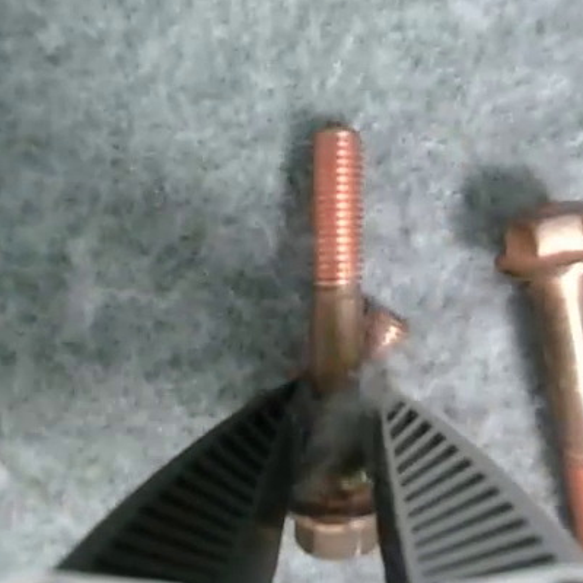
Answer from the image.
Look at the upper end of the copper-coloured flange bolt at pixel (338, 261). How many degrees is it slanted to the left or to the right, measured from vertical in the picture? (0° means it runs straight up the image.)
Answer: To the left by 1 degree.
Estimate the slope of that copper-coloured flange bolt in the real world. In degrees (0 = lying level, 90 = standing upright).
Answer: 11 degrees.
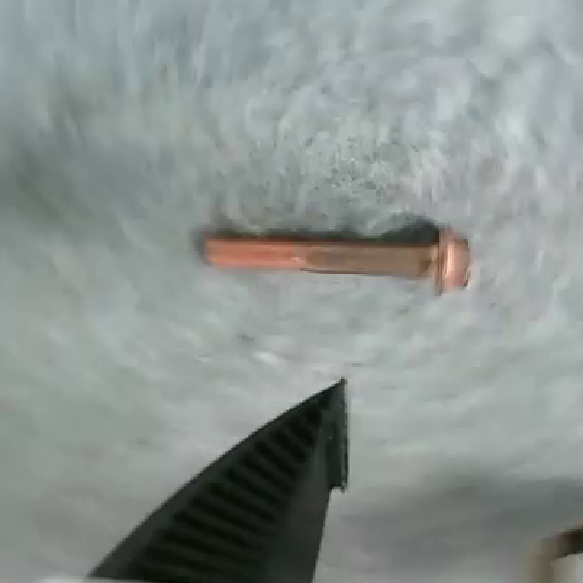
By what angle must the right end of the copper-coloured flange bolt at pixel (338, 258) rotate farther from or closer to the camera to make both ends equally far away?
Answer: 0 degrees.
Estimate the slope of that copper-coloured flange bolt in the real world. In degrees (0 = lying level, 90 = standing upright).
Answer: 0 degrees.
